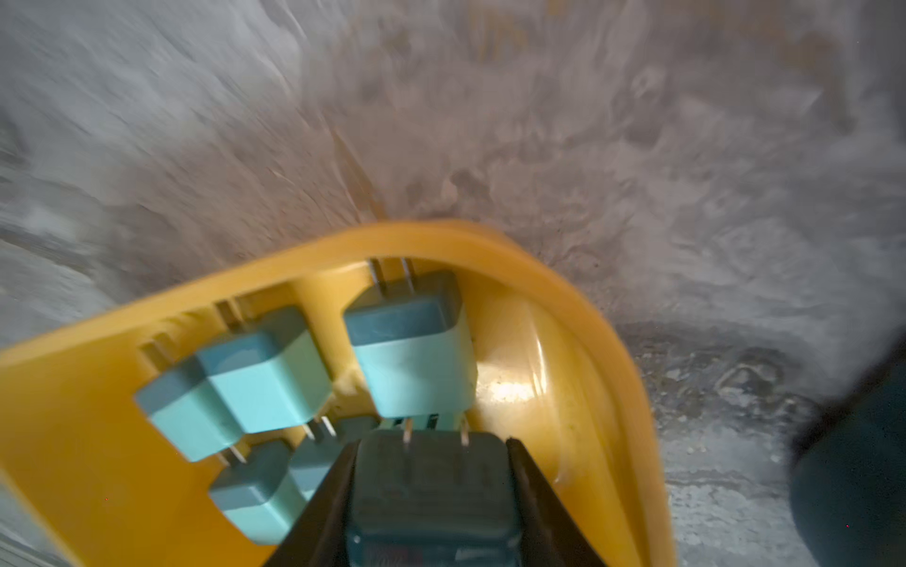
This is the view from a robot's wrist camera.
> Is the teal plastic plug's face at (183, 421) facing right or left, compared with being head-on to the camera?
left
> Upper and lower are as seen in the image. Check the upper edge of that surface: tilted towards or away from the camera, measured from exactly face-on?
towards
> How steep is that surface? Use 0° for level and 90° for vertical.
6 degrees
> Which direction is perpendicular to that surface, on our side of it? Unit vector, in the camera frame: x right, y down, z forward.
[-0.08, 0.36, -0.93]
